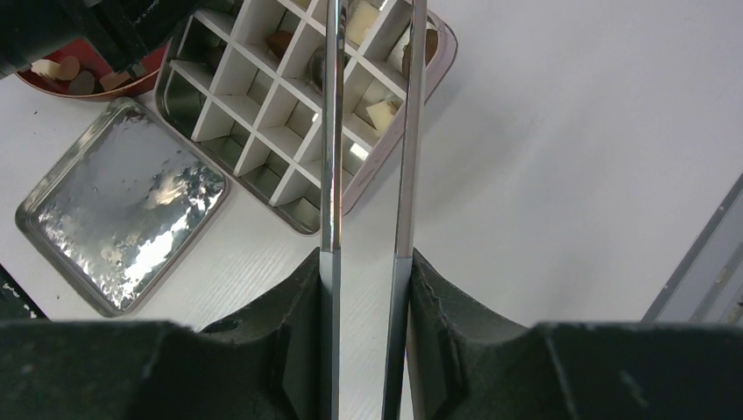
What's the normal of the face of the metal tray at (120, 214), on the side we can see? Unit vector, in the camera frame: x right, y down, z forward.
x=-0.13, y=-0.22, z=-0.97

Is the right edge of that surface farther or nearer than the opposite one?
nearer

